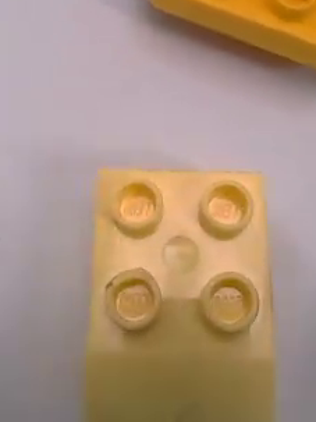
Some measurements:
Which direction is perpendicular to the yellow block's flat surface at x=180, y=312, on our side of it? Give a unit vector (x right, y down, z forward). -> [0.02, -0.18, -0.98]
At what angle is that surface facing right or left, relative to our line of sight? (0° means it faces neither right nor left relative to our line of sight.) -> Right by 3°.
